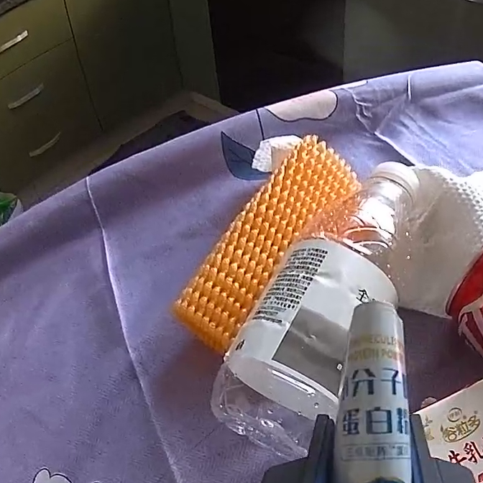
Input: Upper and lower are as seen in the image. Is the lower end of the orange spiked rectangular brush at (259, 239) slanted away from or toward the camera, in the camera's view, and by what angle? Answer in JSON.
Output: {"direction": "toward", "degrees": 25}
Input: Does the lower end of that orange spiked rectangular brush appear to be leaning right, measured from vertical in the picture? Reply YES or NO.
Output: NO
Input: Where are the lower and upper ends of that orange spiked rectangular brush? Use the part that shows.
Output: (193, 335) and (331, 148)
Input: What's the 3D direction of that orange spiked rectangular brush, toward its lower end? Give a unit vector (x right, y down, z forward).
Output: (-0.56, 0.74, -0.37)
